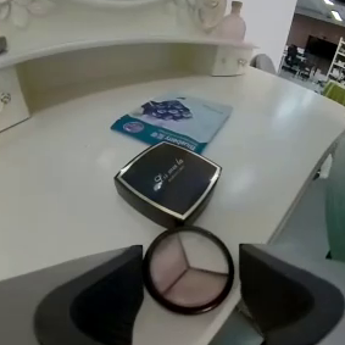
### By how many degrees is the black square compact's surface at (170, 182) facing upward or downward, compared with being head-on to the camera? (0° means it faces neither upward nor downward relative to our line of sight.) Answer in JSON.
{"direction": "up", "degrees": 40}

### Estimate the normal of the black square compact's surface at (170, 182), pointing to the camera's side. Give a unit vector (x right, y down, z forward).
[0.04, -0.68, -0.73]

